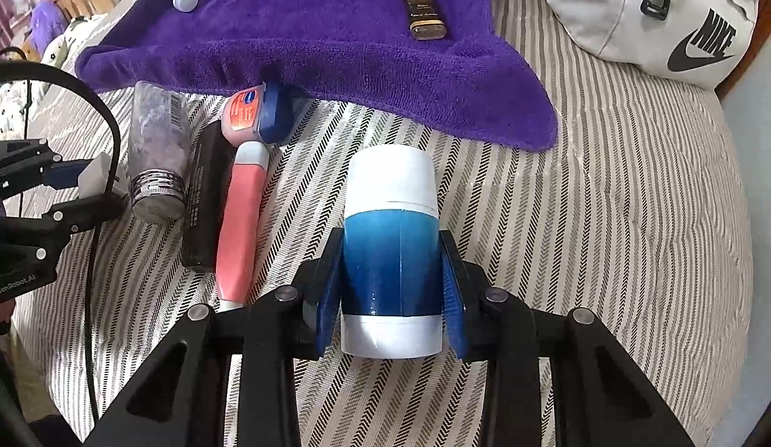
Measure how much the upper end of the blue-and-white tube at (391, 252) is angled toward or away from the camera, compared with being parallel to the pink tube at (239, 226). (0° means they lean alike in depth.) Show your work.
Ends: upper (387, 145); lower (396, 358)
Axis, lower to upper (right, down, forward): x=-0.04, y=-0.98, z=0.22
Other ends: upper (255, 141); lower (232, 312)
Other axis, lower to upper: x=-0.01, y=-0.96, z=0.26
Result: Toward by 3°.
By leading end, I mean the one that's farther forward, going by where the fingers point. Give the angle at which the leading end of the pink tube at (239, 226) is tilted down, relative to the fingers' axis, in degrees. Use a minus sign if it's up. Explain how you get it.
Ends: upper (255, 141); lower (232, 312)
Axis, lower to upper (right, down, forward): x=-0.01, y=-0.96, z=0.26
Fingers: x=0.02, y=-0.45, z=0.89
Result: -48
